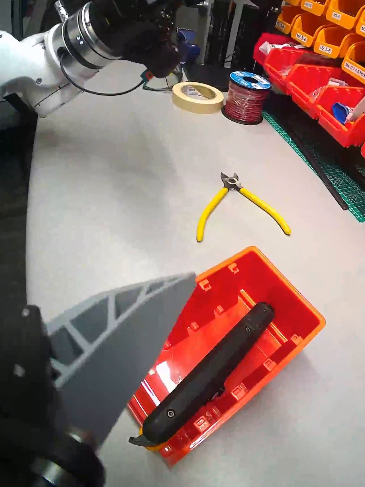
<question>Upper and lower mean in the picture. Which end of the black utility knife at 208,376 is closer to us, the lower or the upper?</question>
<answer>Lower</answer>
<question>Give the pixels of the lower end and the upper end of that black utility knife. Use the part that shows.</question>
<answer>138,450 and 269,304</answer>
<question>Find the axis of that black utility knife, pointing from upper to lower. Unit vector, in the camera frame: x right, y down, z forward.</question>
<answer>[-0.69, 0.36, -0.63]</answer>
